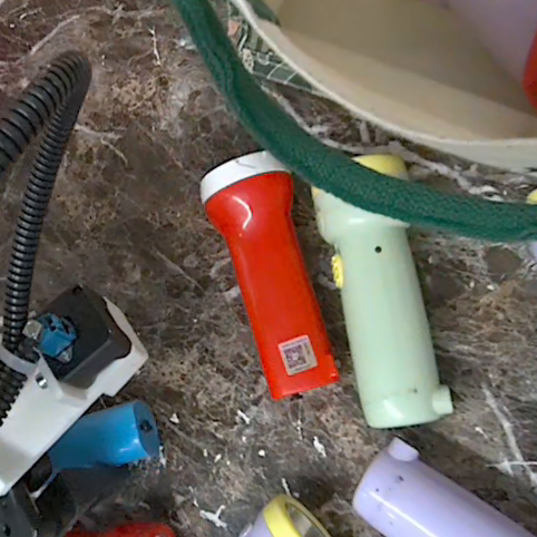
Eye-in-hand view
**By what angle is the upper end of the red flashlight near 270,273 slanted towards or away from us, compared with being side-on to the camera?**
away by 7 degrees

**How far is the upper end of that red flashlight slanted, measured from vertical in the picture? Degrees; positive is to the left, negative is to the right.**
17

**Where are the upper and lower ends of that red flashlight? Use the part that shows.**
234,158 and 306,391

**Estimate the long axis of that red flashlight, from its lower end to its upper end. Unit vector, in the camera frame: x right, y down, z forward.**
x=-0.30, y=-0.94, z=0.13

